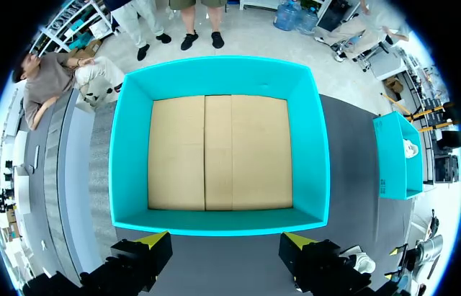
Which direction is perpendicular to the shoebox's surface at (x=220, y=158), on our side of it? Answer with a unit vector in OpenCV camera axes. (0.04, -0.19, -0.98)
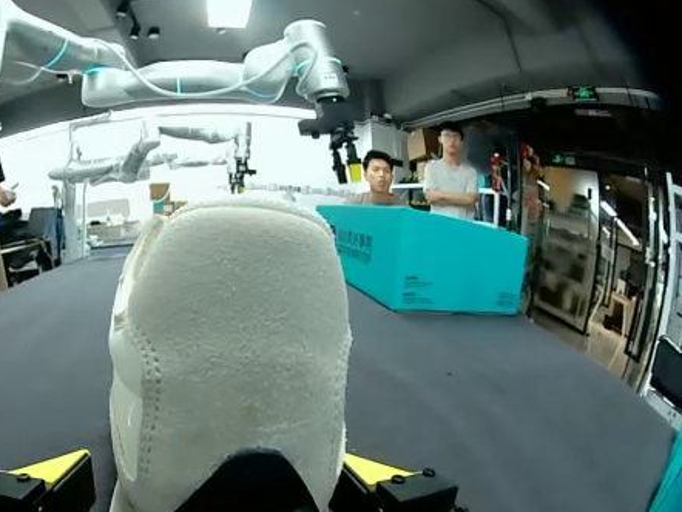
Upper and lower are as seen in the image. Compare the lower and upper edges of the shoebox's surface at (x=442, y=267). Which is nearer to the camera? Upper
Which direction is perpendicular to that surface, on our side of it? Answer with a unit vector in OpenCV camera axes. (0.37, 0.17, -0.91)
